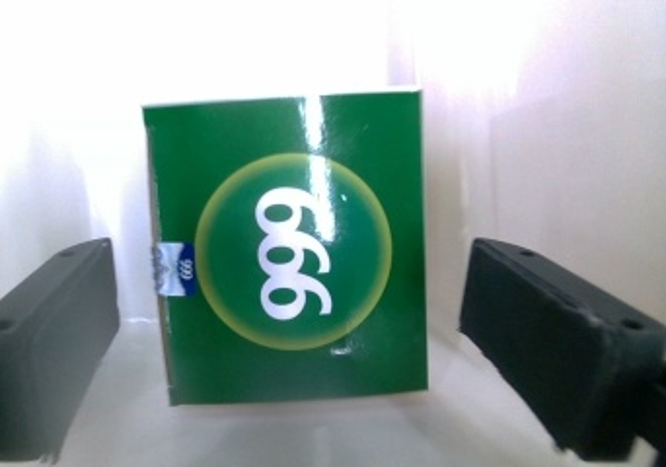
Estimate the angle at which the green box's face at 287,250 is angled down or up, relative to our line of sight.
Down by 9°
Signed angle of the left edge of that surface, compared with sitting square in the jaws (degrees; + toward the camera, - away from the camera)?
-2
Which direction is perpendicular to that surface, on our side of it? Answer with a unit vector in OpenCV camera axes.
[0.16, 0.12, -0.98]
